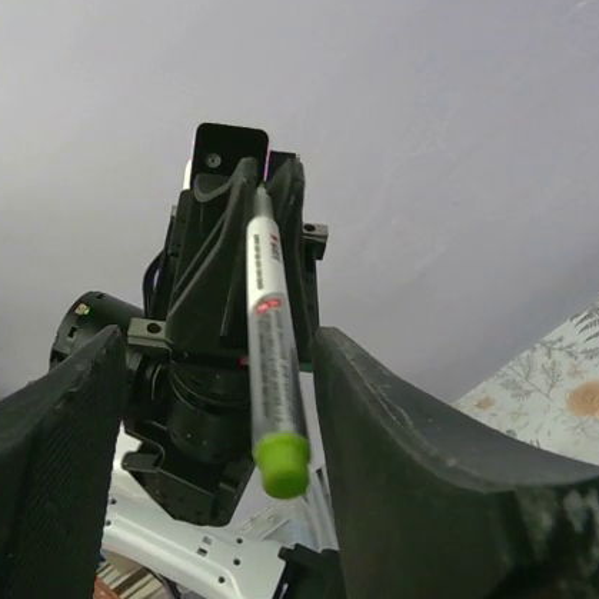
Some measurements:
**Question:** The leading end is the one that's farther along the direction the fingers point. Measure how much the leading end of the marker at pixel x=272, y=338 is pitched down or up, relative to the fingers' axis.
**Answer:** 19° down.

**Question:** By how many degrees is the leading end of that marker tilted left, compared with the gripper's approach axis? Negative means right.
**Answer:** 0

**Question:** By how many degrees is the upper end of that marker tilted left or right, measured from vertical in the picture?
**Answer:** 5° left.

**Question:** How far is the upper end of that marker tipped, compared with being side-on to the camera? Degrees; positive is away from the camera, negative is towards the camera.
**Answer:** 56

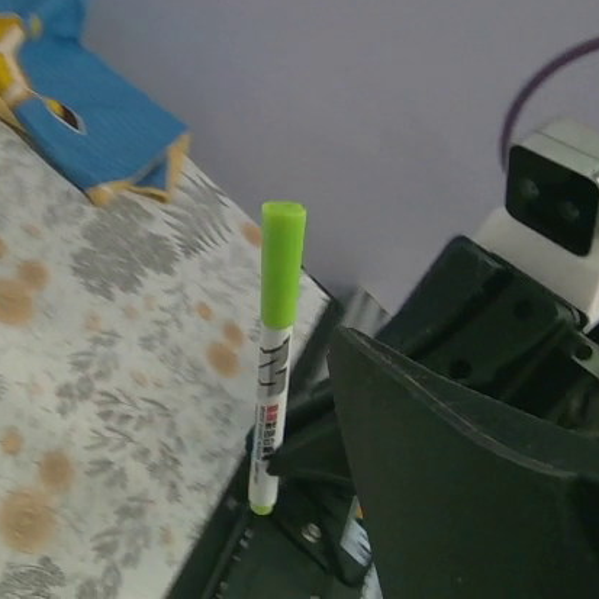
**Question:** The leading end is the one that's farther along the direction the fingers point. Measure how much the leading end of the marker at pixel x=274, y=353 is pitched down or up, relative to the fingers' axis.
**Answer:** 75° up.

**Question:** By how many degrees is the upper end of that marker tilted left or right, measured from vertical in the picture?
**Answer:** 5° right.

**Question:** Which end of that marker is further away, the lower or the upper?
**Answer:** Lower.

